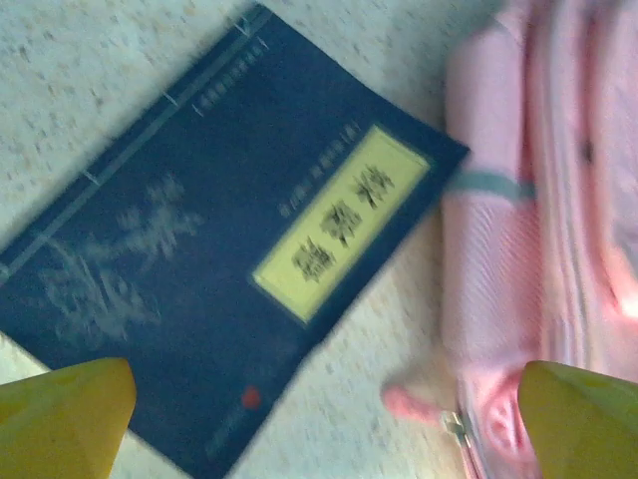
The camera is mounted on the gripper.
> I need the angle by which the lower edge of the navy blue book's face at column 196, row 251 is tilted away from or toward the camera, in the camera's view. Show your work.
Normal (right, down, forward): (0.18, -0.14, -0.97)
Result: 6° toward the camera
